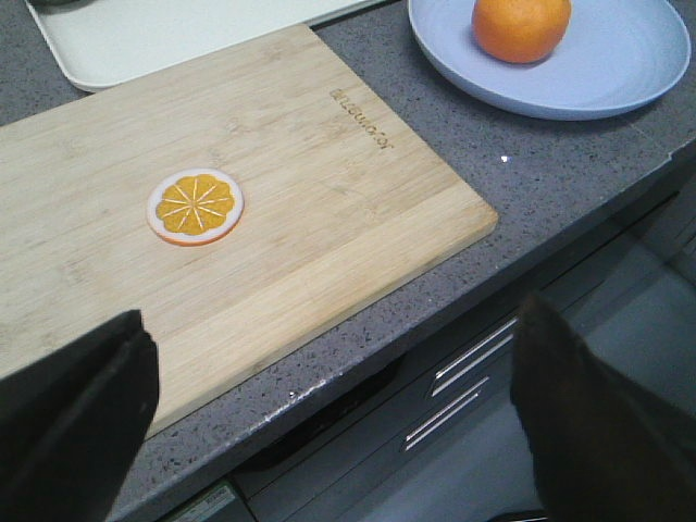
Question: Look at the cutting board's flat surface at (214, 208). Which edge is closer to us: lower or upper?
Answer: lower

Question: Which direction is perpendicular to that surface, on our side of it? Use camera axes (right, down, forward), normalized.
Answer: [0.05, -0.53, -0.84]

